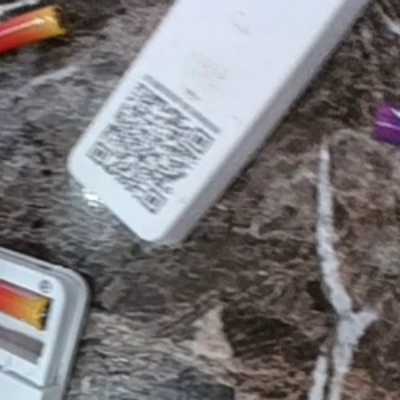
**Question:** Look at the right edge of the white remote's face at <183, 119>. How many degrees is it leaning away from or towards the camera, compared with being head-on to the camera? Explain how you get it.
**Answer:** Normal (right, down, forward): (-0.29, -0.11, -0.95)
Result: 19° towards

